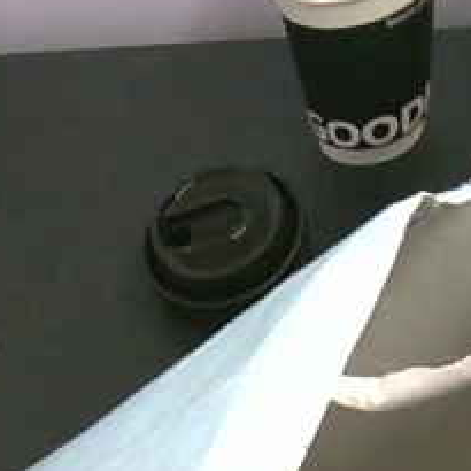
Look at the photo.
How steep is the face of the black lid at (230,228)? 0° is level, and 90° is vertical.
11 degrees

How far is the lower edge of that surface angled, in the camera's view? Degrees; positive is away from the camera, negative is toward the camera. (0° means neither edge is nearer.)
-39

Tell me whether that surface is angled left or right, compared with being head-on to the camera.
Left

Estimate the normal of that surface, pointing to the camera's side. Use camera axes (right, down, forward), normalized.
x=-0.27, y=-0.60, z=-0.75

